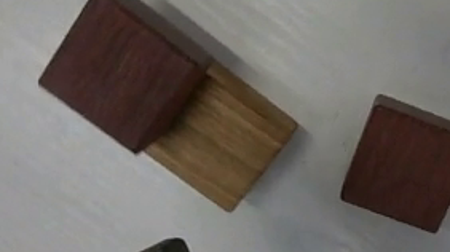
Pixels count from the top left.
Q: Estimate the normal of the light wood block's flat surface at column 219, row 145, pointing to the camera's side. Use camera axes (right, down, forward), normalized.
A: [-0.22, 0.27, -0.94]
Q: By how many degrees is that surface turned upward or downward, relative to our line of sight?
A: 18 degrees downward
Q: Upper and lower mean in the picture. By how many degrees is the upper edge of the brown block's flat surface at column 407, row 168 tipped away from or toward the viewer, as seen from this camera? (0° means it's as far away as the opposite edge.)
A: 18 degrees toward the viewer
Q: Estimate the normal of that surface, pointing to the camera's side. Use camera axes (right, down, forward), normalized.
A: [-0.27, 0.25, -0.93]
